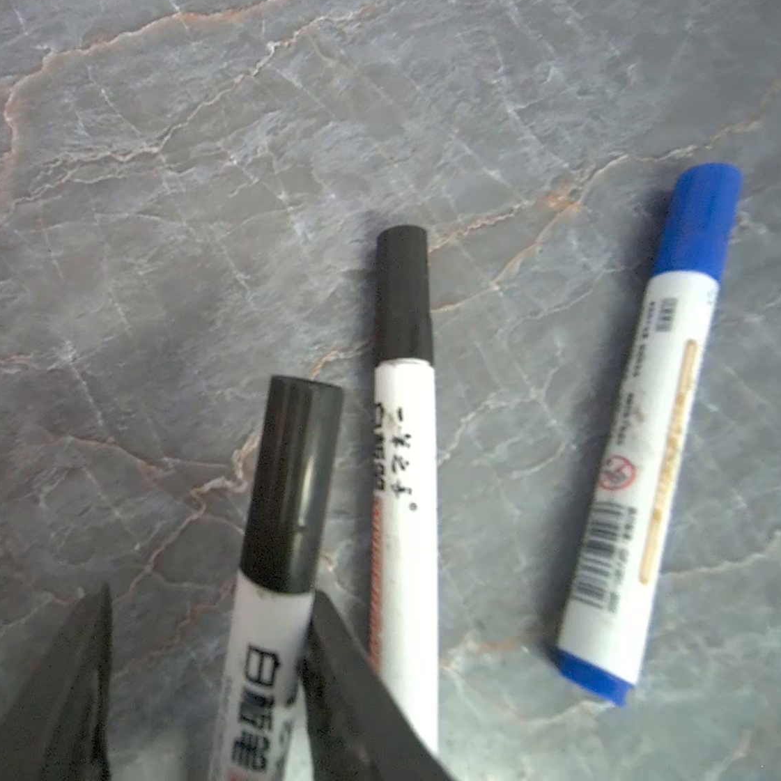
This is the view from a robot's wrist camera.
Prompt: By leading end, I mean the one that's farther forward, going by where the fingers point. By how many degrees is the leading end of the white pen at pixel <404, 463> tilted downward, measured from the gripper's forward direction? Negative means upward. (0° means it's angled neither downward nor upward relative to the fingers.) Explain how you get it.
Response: Ends: upper <404, 225>; lower <405, 745>
Axis, lower to upper (right, down, forward): x=0.01, y=-0.99, z=0.16
Fingers: x=-0.35, y=-0.50, z=0.79
Result: -52

